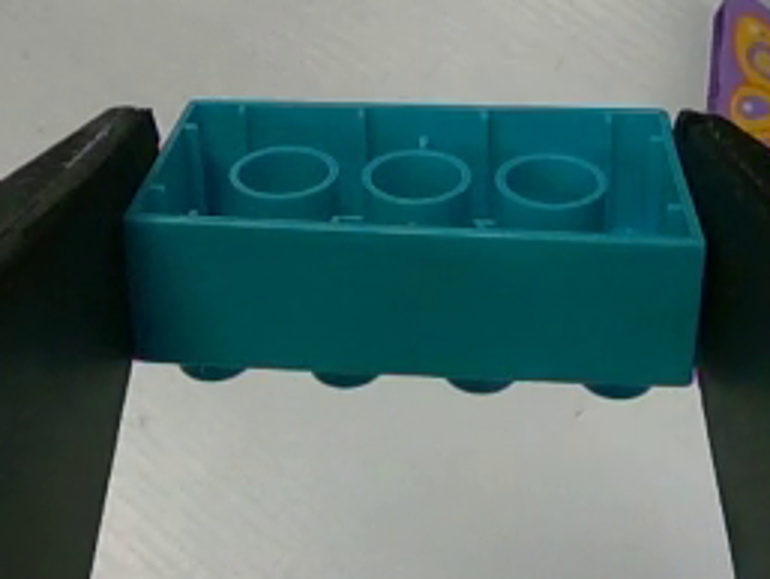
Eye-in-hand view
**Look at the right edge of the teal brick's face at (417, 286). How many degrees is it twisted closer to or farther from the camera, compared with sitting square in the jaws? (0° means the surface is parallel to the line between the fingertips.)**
Closer by 4 degrees.

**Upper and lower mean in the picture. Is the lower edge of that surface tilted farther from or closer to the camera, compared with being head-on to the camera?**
Farther.

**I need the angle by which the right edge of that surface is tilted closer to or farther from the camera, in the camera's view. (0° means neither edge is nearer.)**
Closer by 5 degrees.

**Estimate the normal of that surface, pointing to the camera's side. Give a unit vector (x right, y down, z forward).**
(-0.10, 0.57, -0.81)

